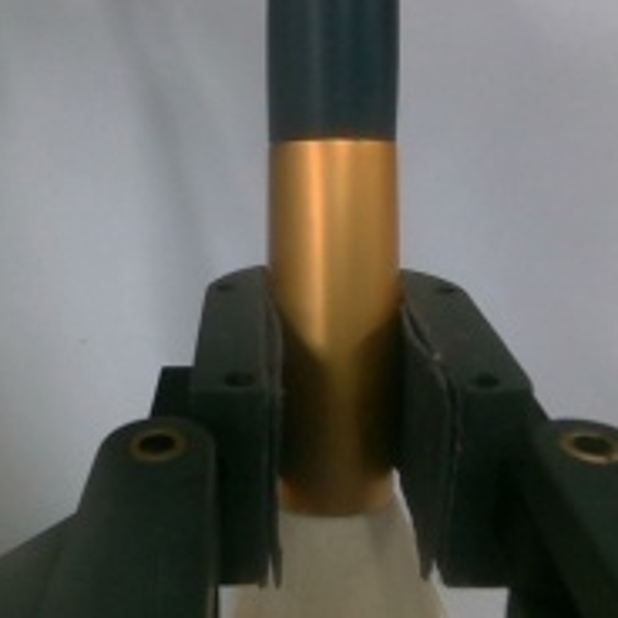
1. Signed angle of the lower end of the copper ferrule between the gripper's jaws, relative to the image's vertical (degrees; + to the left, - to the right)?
-2
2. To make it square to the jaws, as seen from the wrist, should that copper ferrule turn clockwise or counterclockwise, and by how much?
Turn it CW by 3°.
